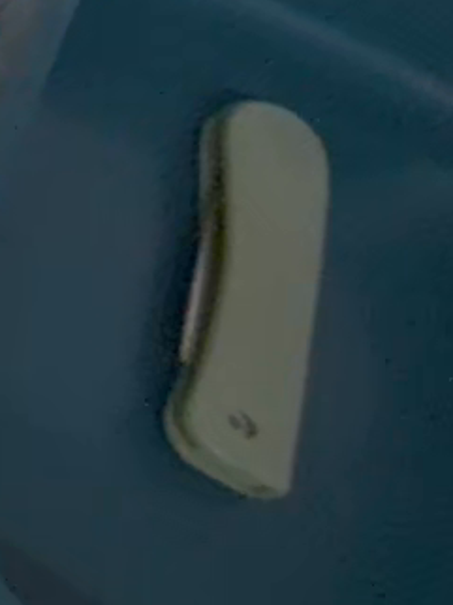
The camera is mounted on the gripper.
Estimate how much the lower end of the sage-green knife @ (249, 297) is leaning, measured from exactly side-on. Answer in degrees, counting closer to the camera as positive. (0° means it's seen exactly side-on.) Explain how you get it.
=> Ends: lower (229, 495); upper (269, 100)
Axis, upper to lower (right, down, forward): (-0.10, 0.83, -0.55)
Result: 34
